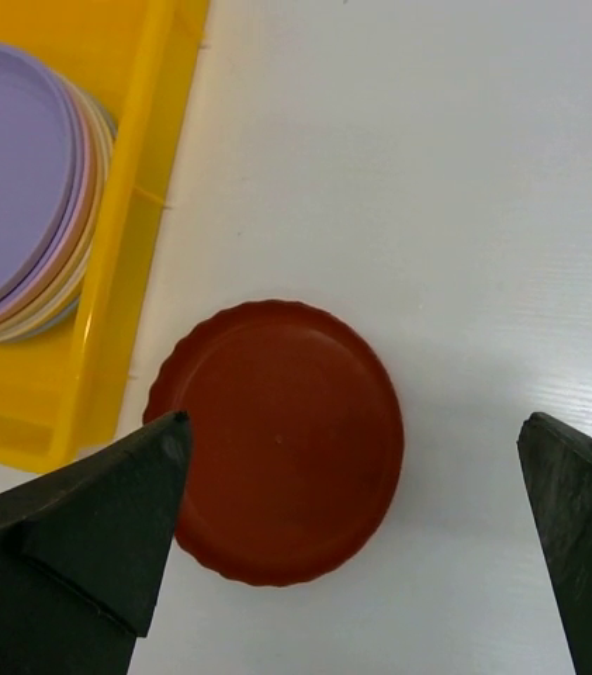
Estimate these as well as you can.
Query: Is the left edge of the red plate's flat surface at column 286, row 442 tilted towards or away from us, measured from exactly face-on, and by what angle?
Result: 21° away from us
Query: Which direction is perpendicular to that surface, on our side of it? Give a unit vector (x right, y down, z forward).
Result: (-0.34, -0.13, -0.93)
